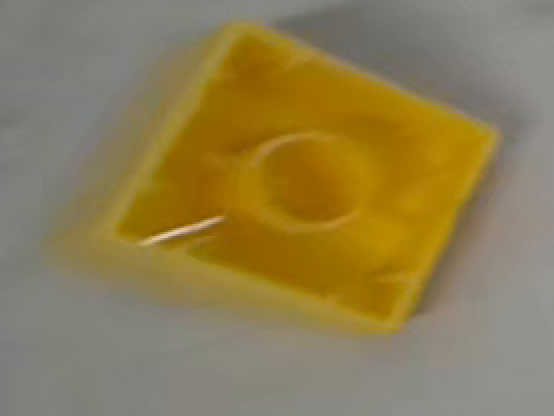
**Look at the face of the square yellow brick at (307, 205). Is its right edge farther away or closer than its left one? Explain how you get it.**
Normal (right, down, forward): (0.16, -0.16, -0.97)
Result: Farther away

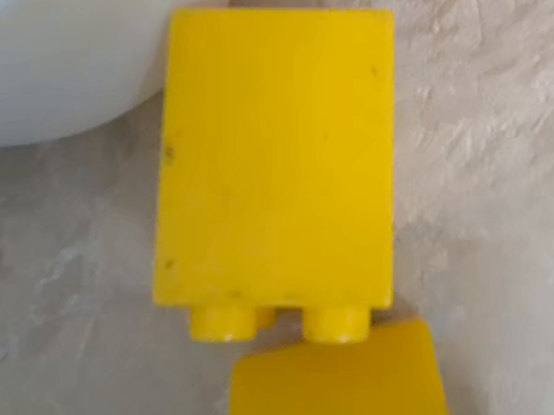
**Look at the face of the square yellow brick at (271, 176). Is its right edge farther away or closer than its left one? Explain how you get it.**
Normal (right, down, forward): (-0.17, -0.06, -0.98)
Result: Closer

